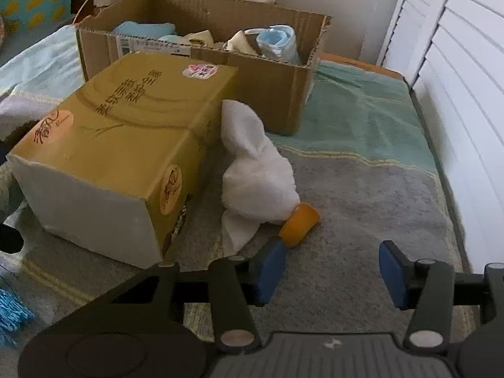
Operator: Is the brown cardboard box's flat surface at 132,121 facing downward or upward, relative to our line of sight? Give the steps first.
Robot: Normal (right, down, forward): (0.09, -0.68, -0.73)
Result: upward
